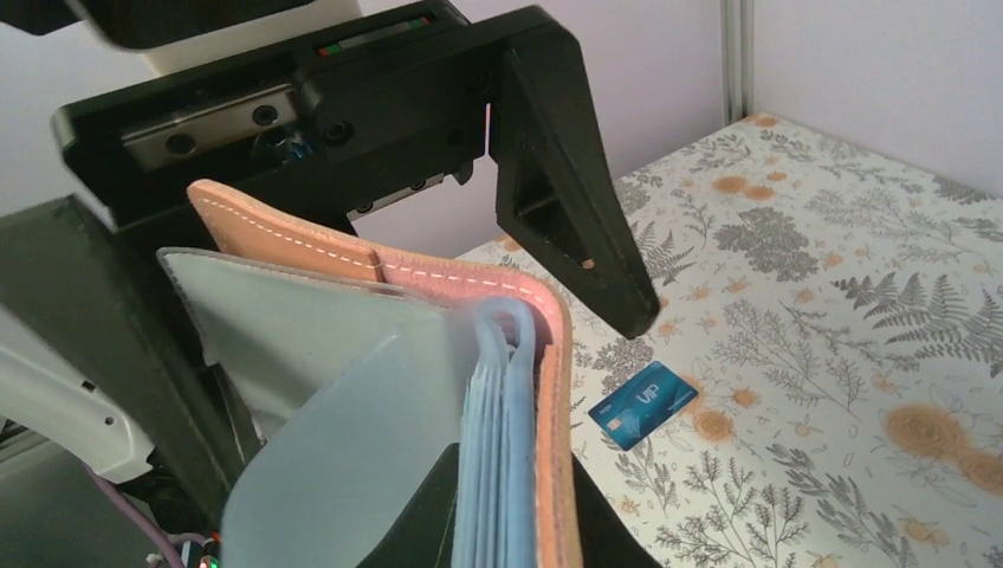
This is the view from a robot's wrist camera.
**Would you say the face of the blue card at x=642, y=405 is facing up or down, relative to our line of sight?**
Up.

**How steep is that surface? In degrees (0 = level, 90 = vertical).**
0 deg.

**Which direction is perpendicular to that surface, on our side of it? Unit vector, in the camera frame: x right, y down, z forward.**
x=-0.30, y=-0.73, z=-0.62

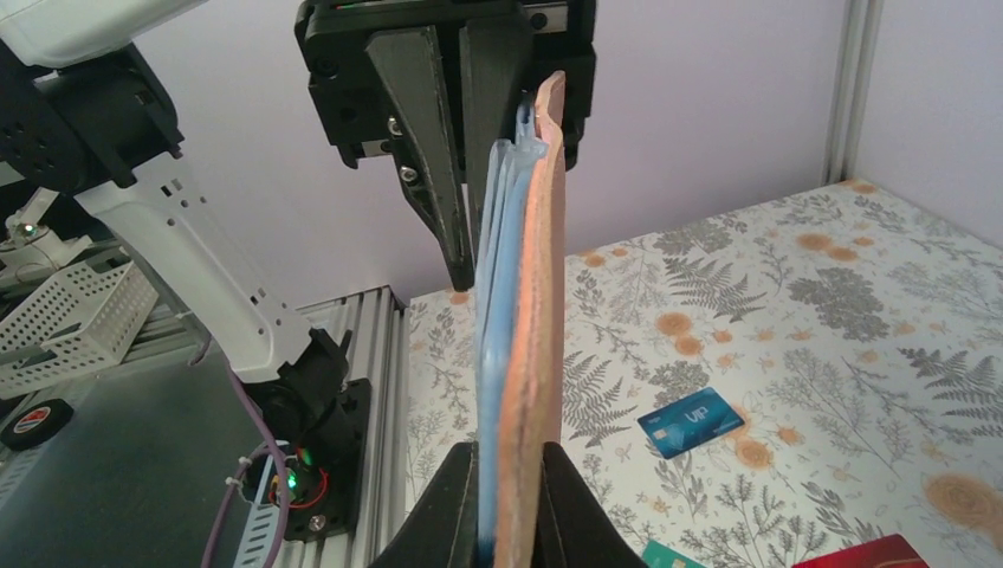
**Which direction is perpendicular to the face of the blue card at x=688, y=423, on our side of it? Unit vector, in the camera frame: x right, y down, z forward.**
x=-0.23, y=-0.80, z=-0.56

